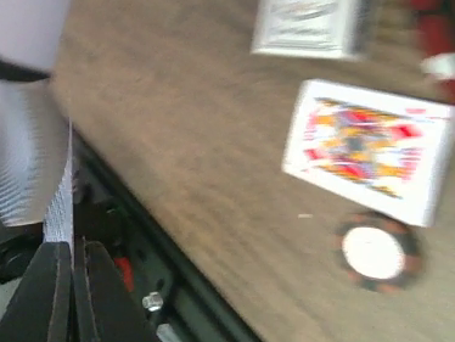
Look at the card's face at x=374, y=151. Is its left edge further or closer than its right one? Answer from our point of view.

Further

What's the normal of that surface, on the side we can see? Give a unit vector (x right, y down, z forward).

[-0.73, -0.01, -0.69]

